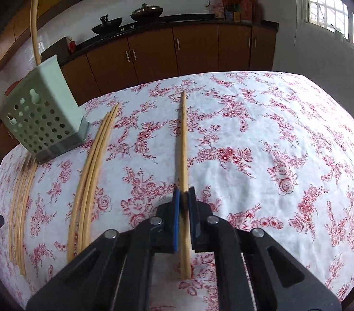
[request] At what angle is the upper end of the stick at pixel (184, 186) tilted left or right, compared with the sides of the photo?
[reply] left by 1°
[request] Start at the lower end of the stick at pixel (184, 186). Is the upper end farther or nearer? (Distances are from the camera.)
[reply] farther
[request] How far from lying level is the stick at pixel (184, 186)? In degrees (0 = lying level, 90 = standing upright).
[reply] 0°
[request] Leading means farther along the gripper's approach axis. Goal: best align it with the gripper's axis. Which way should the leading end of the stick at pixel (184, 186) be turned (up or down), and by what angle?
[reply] turn it down by 38°
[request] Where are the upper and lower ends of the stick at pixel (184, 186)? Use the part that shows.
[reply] (183, 91) and (185, 280)
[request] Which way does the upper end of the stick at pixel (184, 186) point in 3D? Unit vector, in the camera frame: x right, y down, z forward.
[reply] [0.02, -0.79, 0.61]
